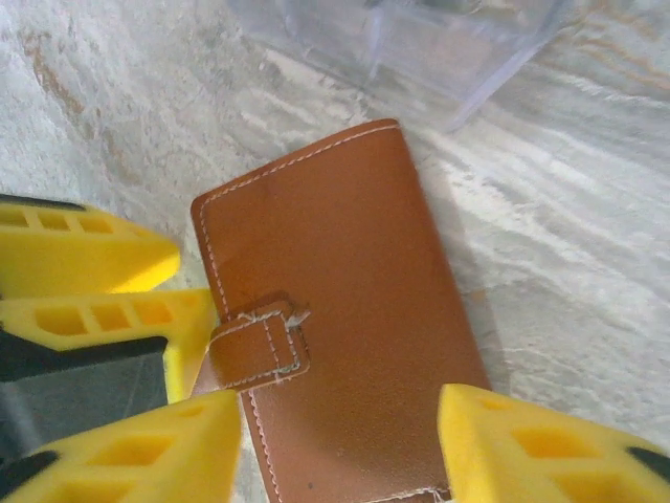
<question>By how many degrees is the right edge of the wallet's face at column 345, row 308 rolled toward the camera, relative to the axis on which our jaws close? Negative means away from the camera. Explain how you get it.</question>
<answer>Normal (right, down, forward): x=-0.21, y=-0.09, z=-0.97
Line between the fingertips: x=1.00, y=-0.02, z=-0.01
Result: 12</answer>
